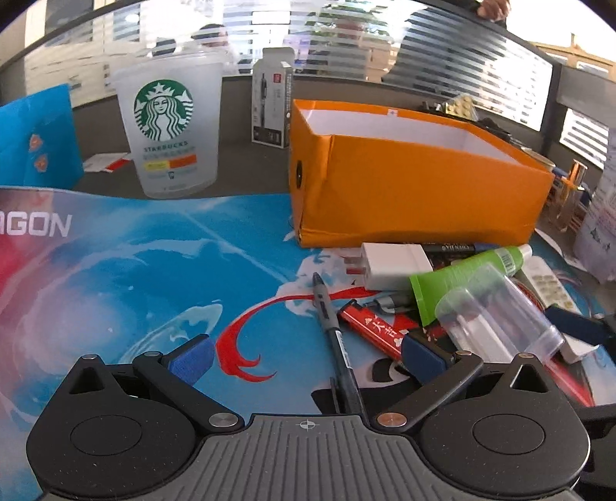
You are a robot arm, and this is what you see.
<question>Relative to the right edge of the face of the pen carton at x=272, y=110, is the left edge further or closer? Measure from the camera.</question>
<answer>Further.</answer>
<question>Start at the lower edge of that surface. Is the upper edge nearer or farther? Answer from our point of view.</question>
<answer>Nearer.</answer>
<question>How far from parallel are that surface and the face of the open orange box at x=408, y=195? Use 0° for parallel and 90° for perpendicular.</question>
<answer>38°.</answer>
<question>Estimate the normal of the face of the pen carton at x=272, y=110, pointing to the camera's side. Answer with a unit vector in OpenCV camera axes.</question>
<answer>x=-0.53, y=0.52, z=-0.66</answer>
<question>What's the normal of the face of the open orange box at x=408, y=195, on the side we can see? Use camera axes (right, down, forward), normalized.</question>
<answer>x=0.10, y=0.58, z=-0.81</answer>
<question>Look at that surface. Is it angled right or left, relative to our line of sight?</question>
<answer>Right.</answer>
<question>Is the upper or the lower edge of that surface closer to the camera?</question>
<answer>The upper edge.</answer>
